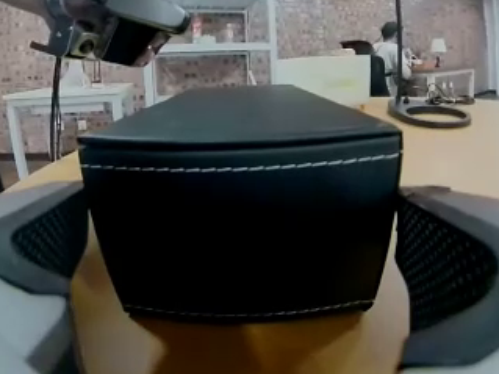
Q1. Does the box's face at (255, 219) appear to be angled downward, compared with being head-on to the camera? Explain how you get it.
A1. Normal (right, down, forward): x=0.02, y=0.46, z=-0.89
Result: Yes

